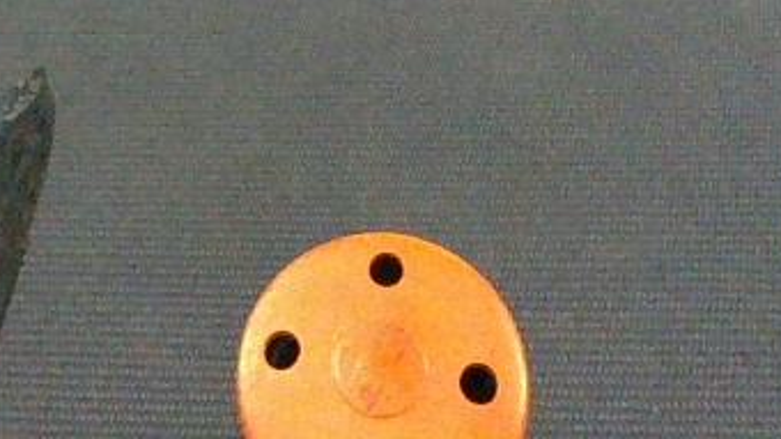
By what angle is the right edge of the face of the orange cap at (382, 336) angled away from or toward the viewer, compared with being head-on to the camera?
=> 0°
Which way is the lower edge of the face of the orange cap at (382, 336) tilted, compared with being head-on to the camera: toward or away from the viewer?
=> toward the viewer
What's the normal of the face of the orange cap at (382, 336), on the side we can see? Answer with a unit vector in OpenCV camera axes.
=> [0.00, -0.43, -0.90]
